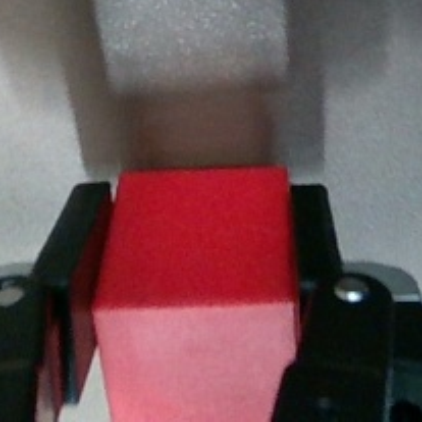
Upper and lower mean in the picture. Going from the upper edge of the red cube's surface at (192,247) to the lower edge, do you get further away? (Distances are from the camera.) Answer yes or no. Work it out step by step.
Normal (right, down, forward): (-0.09, -0.74, -0.66)
Result: no
